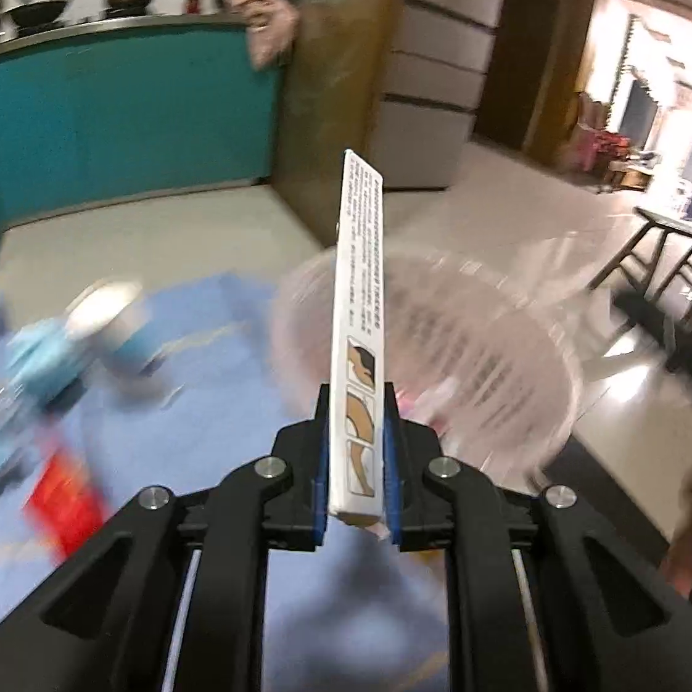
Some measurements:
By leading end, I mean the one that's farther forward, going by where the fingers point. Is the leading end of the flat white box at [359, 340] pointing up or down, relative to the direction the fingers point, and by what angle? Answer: Up by 38°
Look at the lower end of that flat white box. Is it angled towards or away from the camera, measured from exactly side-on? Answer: Towards
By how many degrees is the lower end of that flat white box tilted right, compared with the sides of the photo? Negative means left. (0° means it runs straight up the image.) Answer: -1
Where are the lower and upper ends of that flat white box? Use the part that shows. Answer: [356, 528] and [362, 150]
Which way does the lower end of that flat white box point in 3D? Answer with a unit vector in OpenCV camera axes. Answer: [-0.03, 0.87, -0.50]
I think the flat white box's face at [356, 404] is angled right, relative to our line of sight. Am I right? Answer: Yes
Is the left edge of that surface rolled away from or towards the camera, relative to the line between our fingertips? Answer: Towards
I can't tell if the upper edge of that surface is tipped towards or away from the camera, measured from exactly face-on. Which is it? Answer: Away
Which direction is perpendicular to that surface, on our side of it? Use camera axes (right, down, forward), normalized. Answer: [0.70, -0.33, -0.63]
